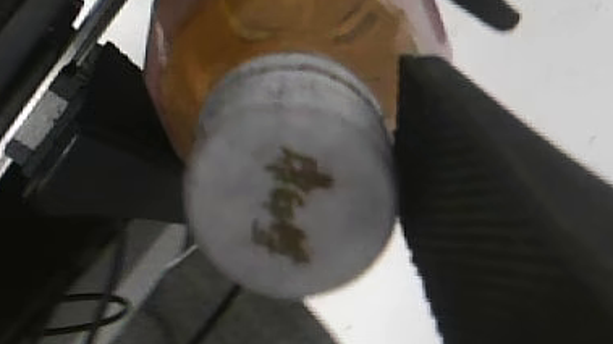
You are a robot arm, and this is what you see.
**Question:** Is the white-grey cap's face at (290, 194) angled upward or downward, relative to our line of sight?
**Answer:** Downward.

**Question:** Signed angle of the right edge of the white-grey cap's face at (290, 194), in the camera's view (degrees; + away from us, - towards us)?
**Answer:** -2

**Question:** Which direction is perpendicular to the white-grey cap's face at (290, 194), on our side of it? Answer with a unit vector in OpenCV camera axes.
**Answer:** (-0.01, 0.35, -0.94)

